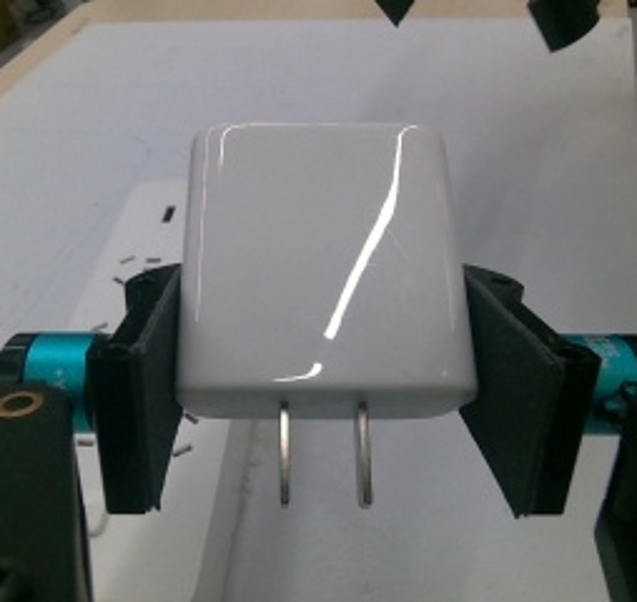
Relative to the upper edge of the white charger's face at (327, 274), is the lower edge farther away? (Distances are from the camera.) No.
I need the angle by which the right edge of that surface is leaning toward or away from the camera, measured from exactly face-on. Away by 2 degrees.
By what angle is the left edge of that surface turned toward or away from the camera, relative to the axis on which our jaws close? Away by 4 degrees.
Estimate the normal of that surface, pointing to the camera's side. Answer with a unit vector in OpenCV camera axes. [0.01, -0.40, -0.92]
